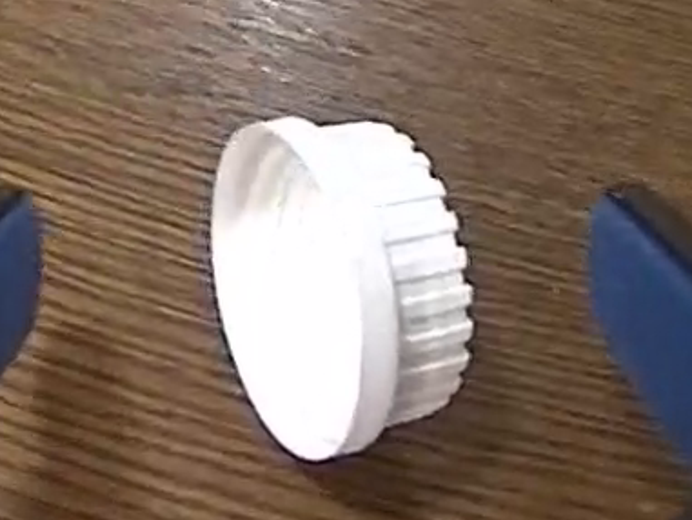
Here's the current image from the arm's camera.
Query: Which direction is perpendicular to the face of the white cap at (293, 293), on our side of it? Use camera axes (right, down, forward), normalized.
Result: [-0.85, 0.15, -0.50]
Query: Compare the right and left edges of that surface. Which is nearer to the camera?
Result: right
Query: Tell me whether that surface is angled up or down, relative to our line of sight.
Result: down
